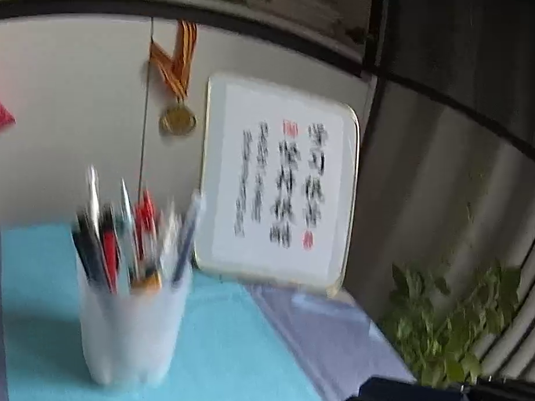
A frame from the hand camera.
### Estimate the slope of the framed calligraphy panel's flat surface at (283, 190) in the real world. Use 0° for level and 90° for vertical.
65 degrees

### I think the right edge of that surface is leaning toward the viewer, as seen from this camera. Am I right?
no

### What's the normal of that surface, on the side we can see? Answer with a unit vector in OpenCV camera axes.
(0.34, -0.04, -0.94)

